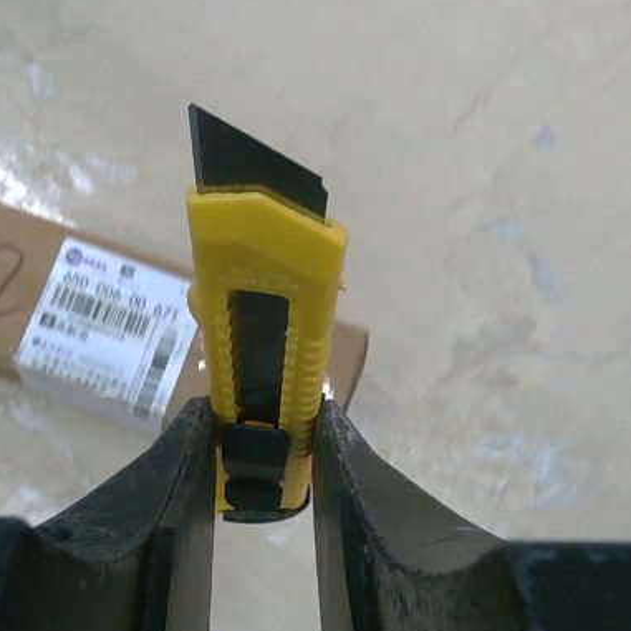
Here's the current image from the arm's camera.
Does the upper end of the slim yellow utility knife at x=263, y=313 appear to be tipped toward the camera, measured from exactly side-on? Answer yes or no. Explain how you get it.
Ends: upper x=256, y=102; lower x=270, y=519
Axis, lower to upper (right, down, forward): (0.04, -0.66, -0.75)
Result: yes
